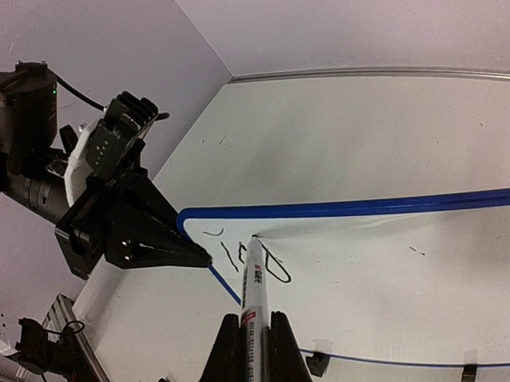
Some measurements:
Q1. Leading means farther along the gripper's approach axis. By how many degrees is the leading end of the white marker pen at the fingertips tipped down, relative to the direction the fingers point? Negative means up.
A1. 16

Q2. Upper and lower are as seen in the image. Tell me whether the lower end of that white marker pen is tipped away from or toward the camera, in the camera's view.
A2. toward the camera

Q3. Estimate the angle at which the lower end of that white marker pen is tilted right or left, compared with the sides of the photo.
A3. 2 degrees right

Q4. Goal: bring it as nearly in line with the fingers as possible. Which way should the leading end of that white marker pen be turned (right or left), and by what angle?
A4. turn it 1 degree right

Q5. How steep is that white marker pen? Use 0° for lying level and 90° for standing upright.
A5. 31 degrees

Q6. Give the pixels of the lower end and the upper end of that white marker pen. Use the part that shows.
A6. column 257, row 381 and column 253, row 236

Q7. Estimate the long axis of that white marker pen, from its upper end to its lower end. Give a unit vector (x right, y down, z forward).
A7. [0.02, 0.24, -0.97]

